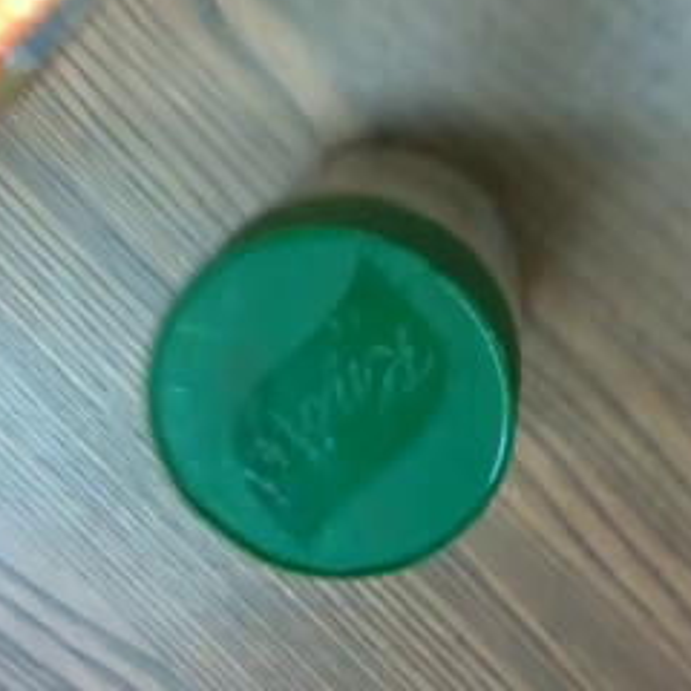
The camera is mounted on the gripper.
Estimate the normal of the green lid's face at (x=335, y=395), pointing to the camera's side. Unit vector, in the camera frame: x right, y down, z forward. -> [-0.14, 0.33, -0.93]
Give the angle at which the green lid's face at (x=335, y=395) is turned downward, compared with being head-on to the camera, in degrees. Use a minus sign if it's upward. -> 22
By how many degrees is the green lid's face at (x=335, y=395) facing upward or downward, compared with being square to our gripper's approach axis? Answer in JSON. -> {"direction": "up", "degrees": 16}
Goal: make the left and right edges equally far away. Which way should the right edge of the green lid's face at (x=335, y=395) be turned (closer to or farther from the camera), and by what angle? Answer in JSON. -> {"turn": "farther", "degrees": 10}
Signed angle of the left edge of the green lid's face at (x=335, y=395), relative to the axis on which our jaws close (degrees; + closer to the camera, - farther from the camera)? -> -6
